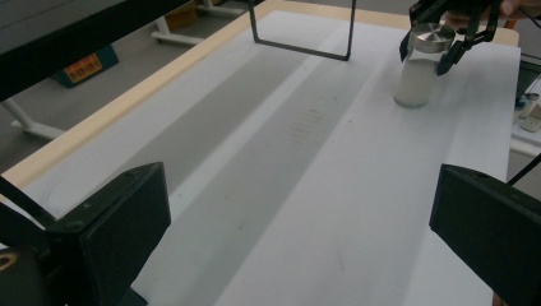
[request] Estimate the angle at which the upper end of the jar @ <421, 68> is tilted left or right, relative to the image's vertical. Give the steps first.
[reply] Ends: upper <436, 23>; lower <408, 107>
Result: 19° right
